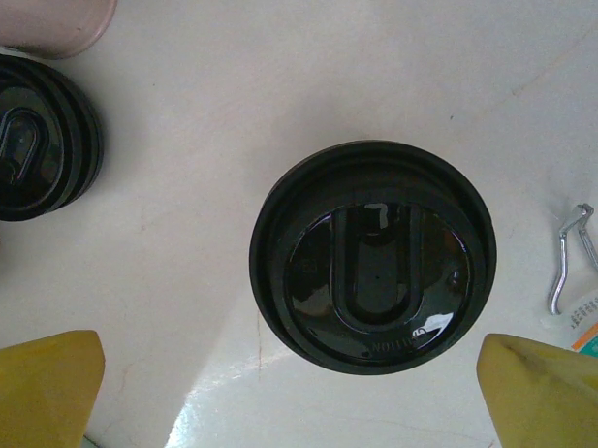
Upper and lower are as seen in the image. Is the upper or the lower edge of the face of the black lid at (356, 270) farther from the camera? Lower
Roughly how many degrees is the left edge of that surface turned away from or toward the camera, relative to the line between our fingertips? Away by 4°
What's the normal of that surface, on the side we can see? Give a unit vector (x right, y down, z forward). (-0.05, 0.32, -0.94)
